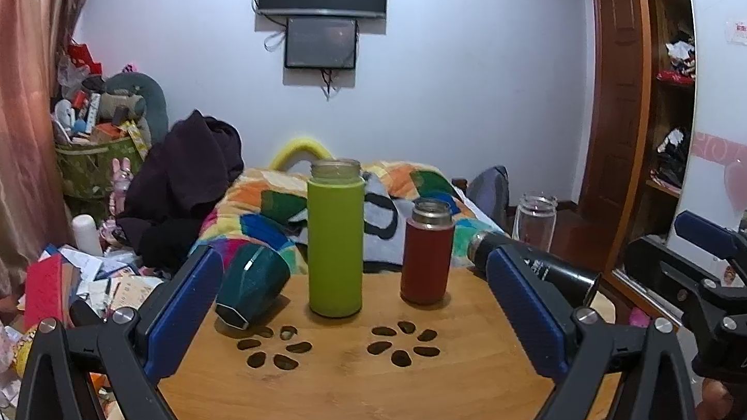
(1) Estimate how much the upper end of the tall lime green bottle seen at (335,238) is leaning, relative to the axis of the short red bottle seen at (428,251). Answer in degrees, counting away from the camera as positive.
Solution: -2
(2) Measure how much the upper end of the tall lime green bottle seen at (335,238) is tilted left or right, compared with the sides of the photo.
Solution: 1° right
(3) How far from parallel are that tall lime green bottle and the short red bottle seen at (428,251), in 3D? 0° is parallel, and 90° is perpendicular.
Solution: 3°
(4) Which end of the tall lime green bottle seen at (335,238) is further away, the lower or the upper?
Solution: lower
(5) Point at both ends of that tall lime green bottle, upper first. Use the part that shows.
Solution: (337,159) and (335,317)
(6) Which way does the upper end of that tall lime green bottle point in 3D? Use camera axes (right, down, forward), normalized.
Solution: [0.04, -0.95, -0.30]
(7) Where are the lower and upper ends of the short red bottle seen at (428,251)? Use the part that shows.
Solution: (419,304) and (434,198)
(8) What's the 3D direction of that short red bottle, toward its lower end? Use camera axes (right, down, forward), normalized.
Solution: [-0.07, 0.96, 0.26]
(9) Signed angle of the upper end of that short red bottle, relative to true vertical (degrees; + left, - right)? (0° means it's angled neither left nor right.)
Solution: -1
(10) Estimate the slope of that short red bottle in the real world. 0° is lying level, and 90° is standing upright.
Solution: 86°
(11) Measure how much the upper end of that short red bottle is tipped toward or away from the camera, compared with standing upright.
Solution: 4° away
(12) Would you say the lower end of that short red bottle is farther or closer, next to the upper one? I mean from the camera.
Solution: farther
